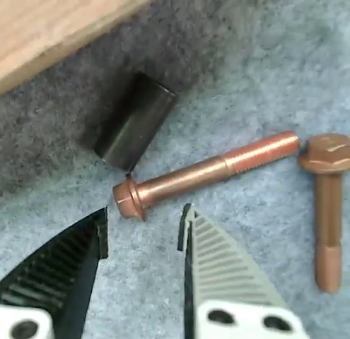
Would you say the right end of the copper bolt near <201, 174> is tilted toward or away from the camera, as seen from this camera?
Away
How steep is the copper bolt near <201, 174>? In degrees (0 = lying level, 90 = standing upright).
4 degrees
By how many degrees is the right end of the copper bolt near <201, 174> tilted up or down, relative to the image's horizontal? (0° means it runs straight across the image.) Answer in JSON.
{"direction": "up", "degrees": 20}
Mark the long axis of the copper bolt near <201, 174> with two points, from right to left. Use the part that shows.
<298, 138> and <117, 205>
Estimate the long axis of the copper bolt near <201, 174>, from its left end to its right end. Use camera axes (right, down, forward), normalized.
x=0.93, y=-0.36, z=0.08
